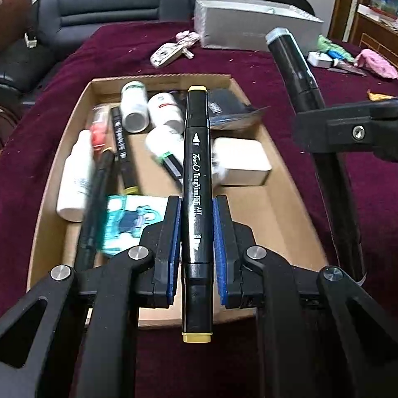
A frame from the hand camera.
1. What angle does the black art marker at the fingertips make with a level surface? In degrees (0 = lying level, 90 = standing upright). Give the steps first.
Ends: upper (198, 86); lower (196, 342)
Axis, lower to upper (right, down, forward): [0.00, -0.92, 0.40]
Up: [0.10, -0.58, -0.81]
Result: 12 deg
